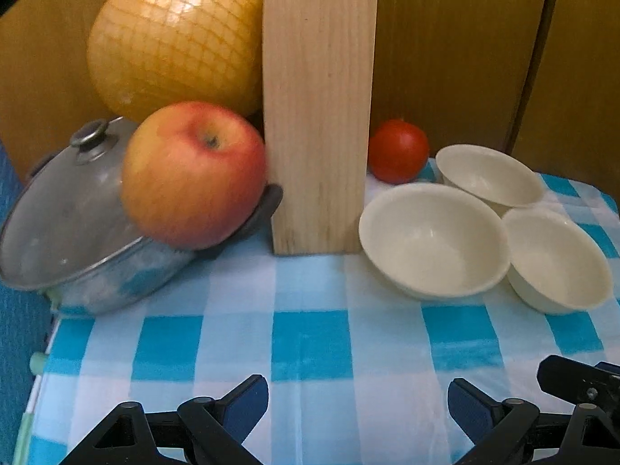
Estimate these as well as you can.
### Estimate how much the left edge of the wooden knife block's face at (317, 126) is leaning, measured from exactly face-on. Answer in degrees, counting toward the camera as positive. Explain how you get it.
Normal (right, down, forward): [0.01, 0.51, -0.86]
Result: 1

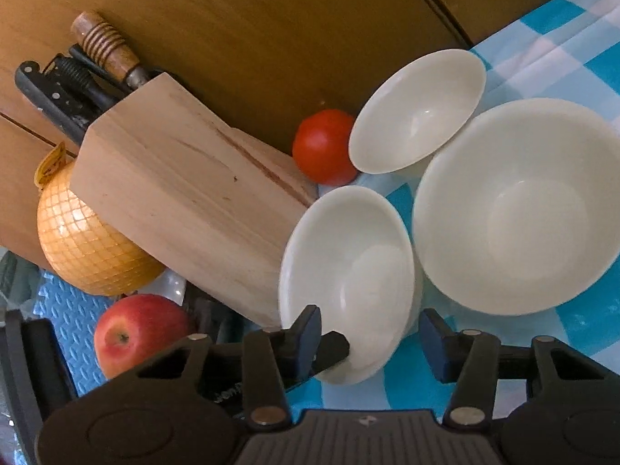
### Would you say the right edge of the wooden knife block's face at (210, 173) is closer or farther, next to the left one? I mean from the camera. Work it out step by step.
Normal (right, down, forward): [0.67, -0.48, -0.56]
Result: farther

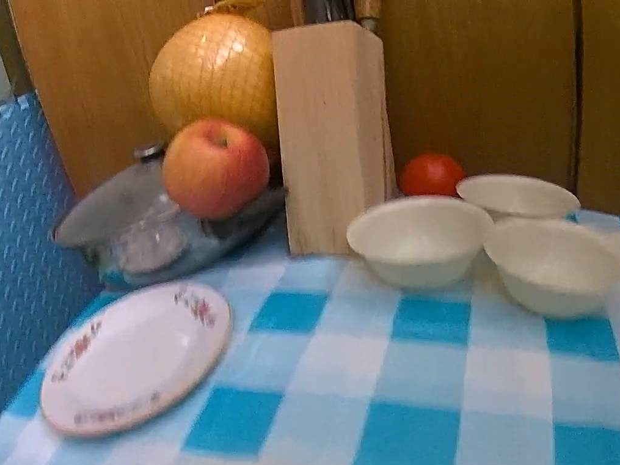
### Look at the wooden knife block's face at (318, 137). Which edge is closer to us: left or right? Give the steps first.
Normal (right, down, forward): [-0.31, 0.25, -0.92]
Result: the right edge

